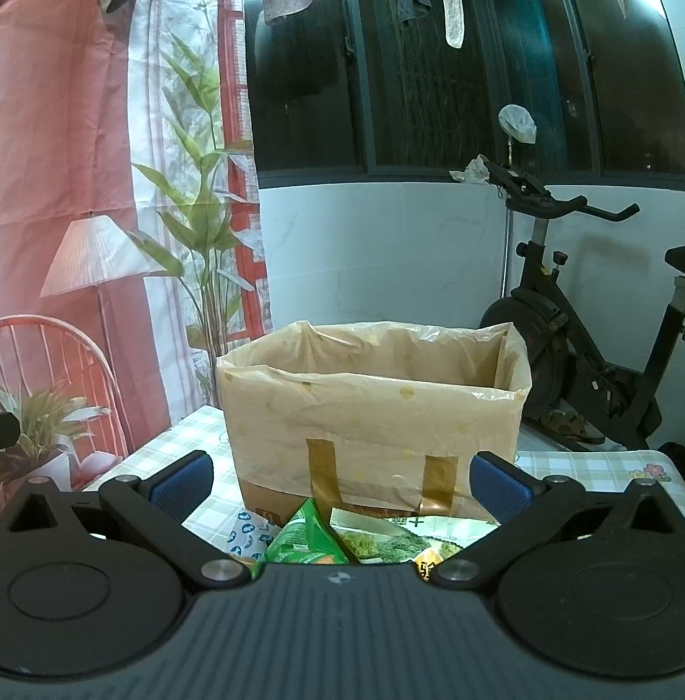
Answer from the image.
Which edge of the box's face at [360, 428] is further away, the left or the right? The left edge.
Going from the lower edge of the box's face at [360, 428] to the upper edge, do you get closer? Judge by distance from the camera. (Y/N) Y
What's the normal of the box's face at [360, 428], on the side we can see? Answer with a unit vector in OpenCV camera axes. (-0.37, 0.33, -0.87)
